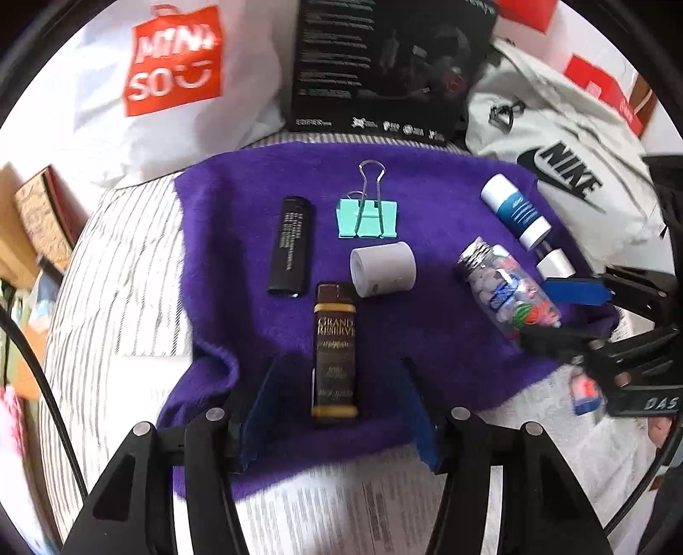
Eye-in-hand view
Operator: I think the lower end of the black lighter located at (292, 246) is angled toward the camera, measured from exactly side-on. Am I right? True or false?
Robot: True.
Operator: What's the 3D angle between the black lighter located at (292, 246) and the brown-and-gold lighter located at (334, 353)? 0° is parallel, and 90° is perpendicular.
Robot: 2°.
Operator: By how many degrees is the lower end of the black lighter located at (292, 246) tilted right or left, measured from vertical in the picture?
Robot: 8° left.
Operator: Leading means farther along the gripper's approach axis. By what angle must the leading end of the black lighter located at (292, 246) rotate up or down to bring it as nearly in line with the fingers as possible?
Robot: Turn it 46° down.
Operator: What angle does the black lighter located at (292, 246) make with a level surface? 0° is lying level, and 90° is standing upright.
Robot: 1°.
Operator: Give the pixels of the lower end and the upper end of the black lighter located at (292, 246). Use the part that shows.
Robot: (285, 296) and (300, 196)
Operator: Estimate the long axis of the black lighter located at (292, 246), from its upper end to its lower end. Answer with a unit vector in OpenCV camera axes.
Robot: (-0.01, 0.84, -0.54)
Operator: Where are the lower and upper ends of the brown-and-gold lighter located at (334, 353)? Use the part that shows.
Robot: (334, 424) and (335, 282)
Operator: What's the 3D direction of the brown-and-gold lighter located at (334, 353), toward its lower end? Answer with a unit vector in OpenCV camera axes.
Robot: (0.00, 0.82, -0.57)
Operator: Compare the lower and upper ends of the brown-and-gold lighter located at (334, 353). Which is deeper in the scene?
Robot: The upper end.
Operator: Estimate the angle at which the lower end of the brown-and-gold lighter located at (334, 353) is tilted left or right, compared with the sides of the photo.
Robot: 0°.
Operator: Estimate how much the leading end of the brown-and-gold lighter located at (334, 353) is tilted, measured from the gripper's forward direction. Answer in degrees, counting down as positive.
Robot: -44
